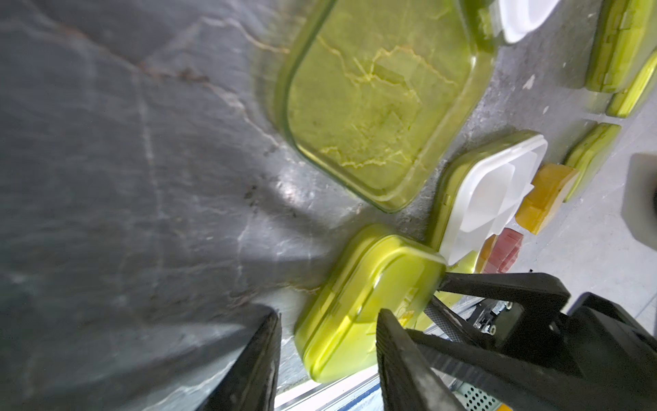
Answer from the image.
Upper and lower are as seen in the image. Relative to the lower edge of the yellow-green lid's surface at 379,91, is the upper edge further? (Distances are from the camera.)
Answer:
No
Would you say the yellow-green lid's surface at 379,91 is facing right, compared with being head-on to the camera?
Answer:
Yes
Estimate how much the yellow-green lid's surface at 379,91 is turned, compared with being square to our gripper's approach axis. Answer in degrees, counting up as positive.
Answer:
-5
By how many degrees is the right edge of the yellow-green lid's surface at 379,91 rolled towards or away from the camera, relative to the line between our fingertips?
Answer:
Away by 32 deg
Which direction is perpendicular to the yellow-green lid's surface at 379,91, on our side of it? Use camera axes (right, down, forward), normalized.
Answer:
x=0.53, y=0.47, z=-0.70
